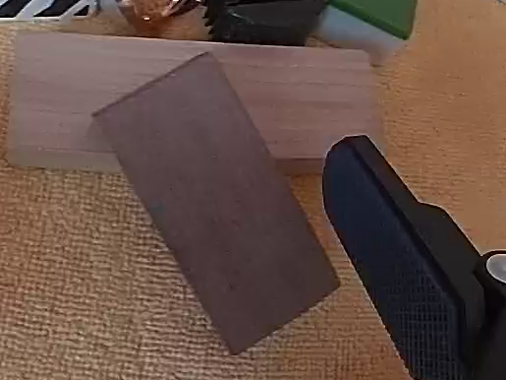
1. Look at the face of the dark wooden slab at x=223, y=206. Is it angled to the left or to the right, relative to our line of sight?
Right.
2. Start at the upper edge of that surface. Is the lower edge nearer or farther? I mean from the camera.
Farther.
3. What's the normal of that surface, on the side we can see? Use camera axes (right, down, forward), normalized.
[0.33, 0.11, -0.94]
